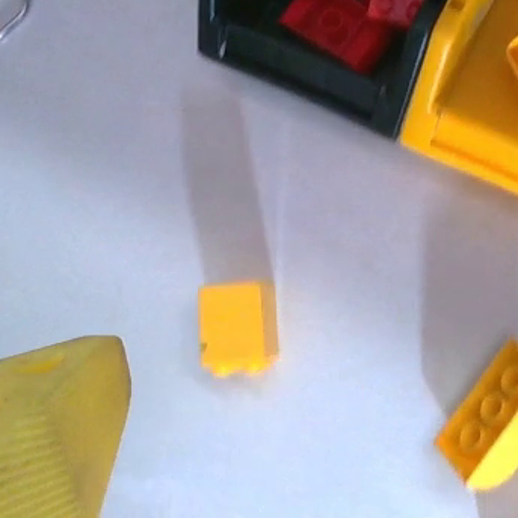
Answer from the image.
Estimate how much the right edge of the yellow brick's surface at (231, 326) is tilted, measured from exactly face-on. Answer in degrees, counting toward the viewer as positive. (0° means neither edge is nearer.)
19
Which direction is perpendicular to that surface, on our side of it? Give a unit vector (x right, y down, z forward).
(-0.28, -0.04, -0.96)
